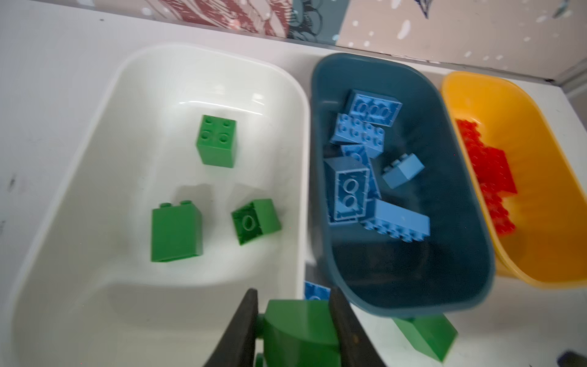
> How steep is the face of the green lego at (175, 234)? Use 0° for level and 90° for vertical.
1°
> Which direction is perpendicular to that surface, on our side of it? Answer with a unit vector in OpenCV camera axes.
(0.20, -0.33, -0.92)
